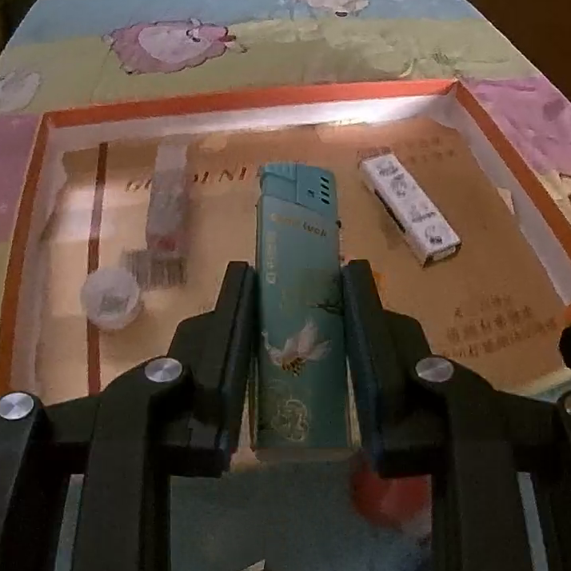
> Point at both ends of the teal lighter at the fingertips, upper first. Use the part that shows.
[294, 162] and [306, 448]
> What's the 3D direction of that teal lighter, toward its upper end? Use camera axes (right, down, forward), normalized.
(-0.02, -0.93, 0.36)
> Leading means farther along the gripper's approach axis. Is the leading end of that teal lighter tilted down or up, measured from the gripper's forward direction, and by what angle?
38° up.
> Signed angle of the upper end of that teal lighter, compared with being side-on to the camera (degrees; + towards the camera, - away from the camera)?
-20
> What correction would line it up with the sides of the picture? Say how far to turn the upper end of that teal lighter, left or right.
Turn it 2° right.
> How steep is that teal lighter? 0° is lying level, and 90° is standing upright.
13°.
